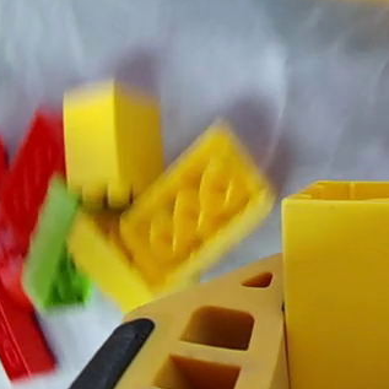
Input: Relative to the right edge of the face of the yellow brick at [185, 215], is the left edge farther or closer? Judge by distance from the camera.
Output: Farther.
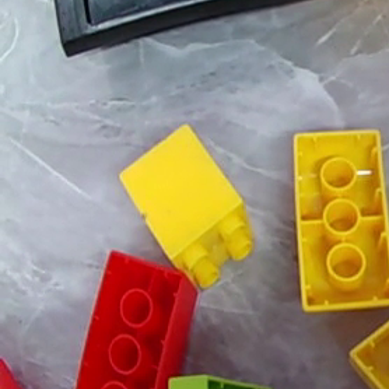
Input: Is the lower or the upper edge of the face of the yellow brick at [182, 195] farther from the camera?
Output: Upper.
